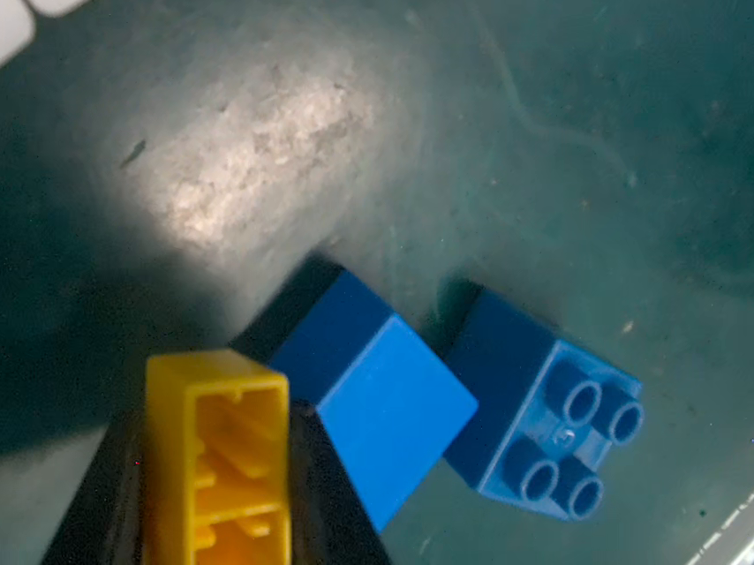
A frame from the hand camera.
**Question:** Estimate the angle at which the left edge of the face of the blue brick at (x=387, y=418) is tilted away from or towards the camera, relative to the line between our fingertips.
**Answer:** towards the camera by 20 degrees

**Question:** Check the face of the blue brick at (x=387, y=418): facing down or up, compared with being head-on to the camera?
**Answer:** down

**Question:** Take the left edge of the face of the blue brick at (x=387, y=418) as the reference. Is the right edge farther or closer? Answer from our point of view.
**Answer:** farther

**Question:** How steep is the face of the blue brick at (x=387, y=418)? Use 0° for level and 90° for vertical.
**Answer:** 2 degrees

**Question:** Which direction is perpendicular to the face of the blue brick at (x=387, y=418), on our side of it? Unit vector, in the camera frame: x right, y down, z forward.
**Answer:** (0.56, 0.44, -0.70)

